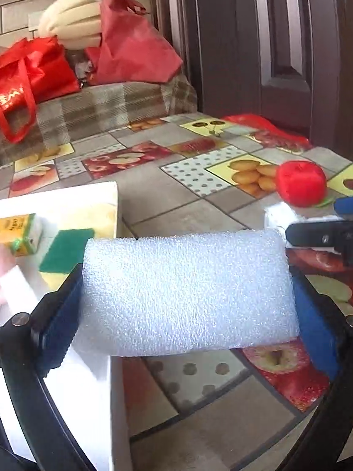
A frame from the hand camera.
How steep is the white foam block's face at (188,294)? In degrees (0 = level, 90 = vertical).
30 degrees

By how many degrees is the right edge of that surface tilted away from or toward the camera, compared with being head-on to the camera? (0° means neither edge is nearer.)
0 degrees

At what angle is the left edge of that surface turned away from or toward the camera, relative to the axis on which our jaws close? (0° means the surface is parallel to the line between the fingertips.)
away by 2 degrees

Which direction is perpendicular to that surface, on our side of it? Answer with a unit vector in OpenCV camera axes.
x=-0.05, y=-0.36, z=-0.93

